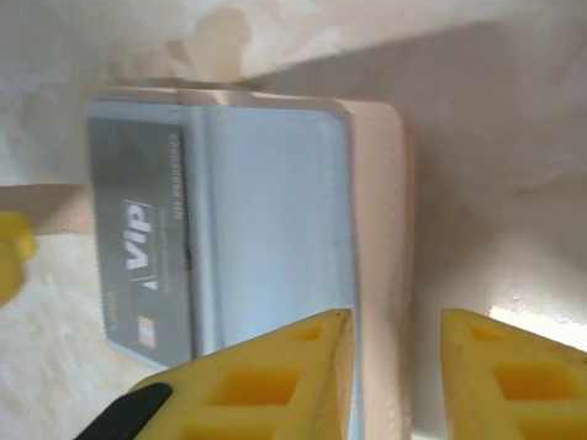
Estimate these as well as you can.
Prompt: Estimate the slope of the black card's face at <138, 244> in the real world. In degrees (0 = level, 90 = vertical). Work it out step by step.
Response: Normal (right, down, forward): [-0.69, 0.25, -0.68]
Up: [-0.65, 0.24, -0.72]
Result: 4°

